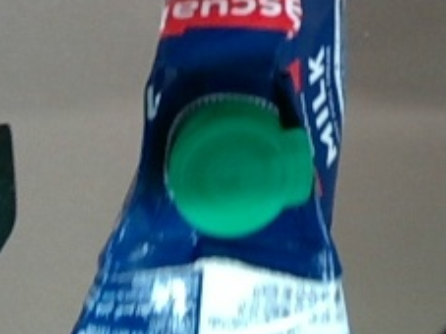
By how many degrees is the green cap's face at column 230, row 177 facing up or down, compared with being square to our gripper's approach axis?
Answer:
0°
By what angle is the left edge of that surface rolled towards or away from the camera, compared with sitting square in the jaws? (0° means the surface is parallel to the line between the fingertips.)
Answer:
Towards the camera by 4°
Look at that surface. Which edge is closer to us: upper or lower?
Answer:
The upper edge
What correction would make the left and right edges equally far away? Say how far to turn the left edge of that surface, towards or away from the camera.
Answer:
Turn it away from the camera by 1°
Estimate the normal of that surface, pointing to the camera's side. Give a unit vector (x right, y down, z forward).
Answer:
x=0.00, y=0.43, z=-0.90
